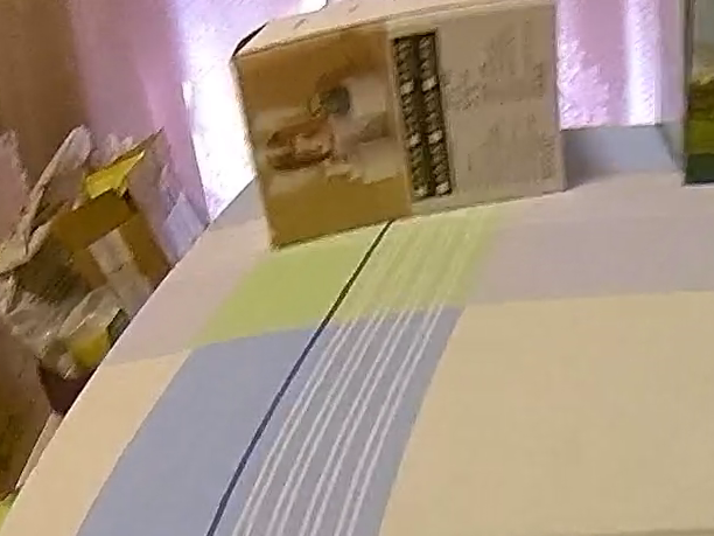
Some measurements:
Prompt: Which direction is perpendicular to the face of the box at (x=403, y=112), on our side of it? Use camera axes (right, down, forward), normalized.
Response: [-0.04, 0.42, -0.91]

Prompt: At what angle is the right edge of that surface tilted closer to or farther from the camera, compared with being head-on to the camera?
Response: 1° closer to the camera

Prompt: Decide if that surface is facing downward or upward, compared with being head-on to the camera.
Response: downward

